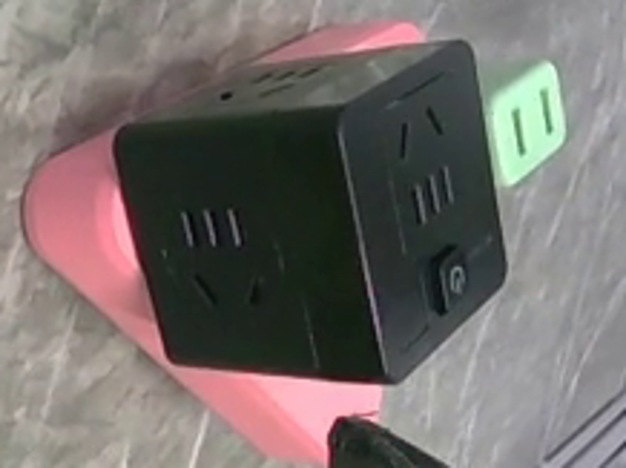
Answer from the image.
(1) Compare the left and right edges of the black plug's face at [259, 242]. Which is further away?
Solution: left
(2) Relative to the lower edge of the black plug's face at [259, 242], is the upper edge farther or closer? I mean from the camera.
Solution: closer
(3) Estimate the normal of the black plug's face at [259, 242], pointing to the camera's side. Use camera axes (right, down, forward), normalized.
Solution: x=-0.49, y=0.35, z=-0.80
